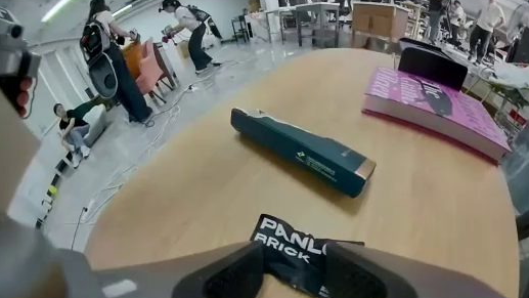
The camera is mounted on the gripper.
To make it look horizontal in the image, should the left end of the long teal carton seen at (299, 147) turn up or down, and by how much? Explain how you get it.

Ends: left (229, 115); right (368, 180)
Result: Turn it 25 degrees down.

